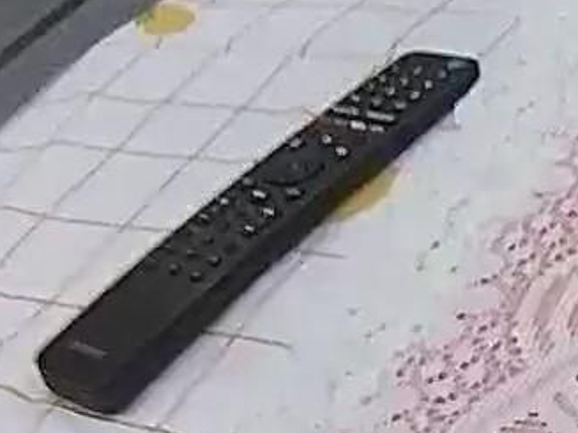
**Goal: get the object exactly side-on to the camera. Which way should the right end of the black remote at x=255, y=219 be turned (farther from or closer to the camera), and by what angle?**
turn it closer to the camera by 34 degrees

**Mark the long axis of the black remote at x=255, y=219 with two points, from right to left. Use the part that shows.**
x=465, y=48 and x=59, y=403

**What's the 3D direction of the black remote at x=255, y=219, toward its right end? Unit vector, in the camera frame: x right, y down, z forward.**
[0.65, -0.53, 0.55]

